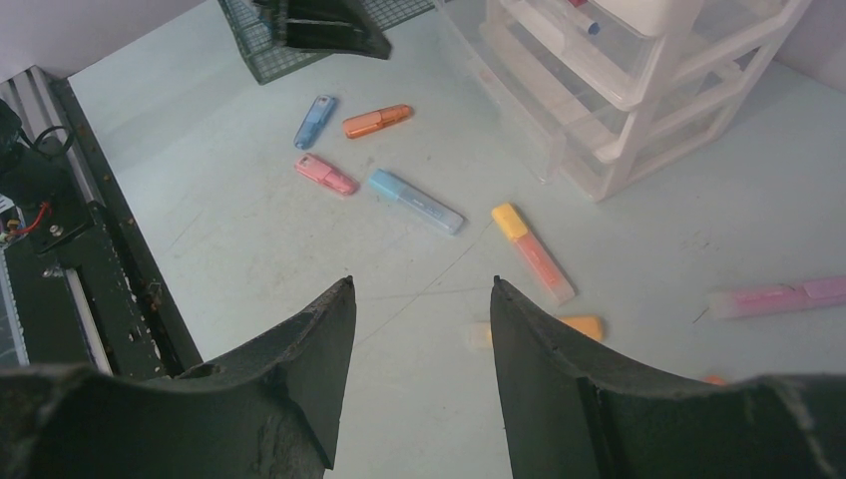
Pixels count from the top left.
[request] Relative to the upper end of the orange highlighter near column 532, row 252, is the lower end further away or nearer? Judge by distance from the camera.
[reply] nearer
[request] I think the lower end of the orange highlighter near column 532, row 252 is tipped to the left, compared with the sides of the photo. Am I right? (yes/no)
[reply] no
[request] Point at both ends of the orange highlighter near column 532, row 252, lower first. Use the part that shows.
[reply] column 568, row 300 and column 497, row 206
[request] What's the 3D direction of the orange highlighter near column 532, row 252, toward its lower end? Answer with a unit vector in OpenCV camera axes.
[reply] (0.48, 0.76, -0.43)
